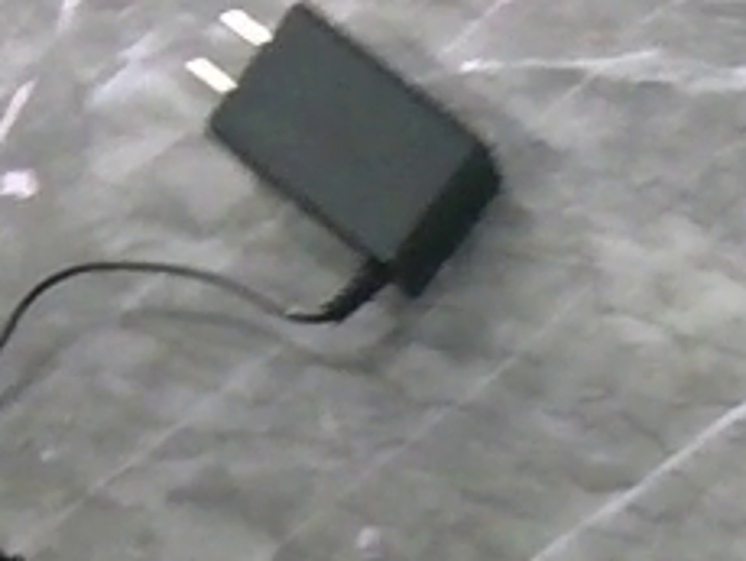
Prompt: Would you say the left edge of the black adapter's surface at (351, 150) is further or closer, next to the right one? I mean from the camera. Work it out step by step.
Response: Normal (right, down, forward): [-0.26, -0.26, -0.93]
Result: Further

